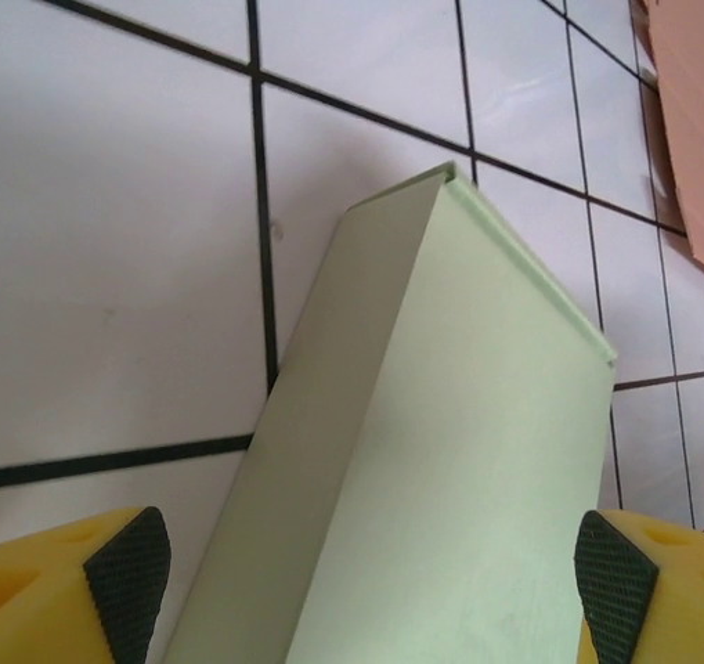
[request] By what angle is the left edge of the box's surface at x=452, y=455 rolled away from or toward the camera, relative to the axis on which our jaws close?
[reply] 43 degrees toward
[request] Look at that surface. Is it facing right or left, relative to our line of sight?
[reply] Right
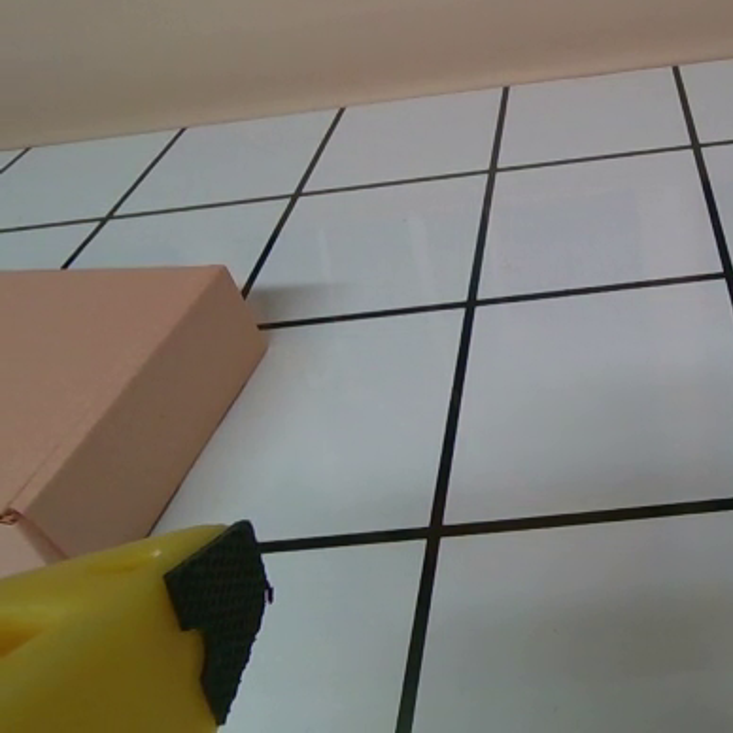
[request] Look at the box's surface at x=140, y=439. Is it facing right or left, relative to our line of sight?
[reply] Right
